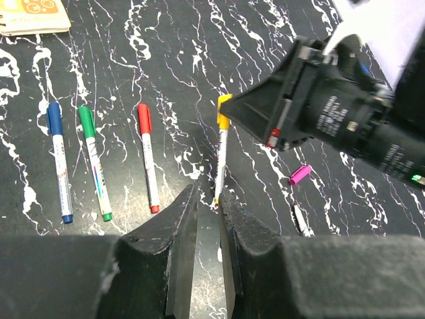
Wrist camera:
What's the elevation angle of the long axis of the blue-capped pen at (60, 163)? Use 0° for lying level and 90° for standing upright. 1°
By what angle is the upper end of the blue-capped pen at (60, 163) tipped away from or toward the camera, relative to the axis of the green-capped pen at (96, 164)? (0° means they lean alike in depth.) 1° toward
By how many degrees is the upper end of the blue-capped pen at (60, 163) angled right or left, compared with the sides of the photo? 8° left
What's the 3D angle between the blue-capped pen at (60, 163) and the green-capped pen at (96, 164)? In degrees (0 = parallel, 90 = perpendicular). 3°
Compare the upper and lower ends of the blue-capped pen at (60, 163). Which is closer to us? lower
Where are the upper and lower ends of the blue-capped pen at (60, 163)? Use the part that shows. (52, 102) and (68, 223)
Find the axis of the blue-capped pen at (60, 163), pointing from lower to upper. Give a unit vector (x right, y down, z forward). x=-0.25, y=-0.94, z=0.21
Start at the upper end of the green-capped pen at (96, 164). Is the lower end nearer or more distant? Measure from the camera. nearer
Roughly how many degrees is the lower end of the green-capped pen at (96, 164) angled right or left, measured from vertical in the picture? 12° right
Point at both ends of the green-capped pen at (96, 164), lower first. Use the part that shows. (108, 221) and (83, 106)
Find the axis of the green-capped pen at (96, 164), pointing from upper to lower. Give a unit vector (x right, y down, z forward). x=0.30, y=0.93, z=-0.21
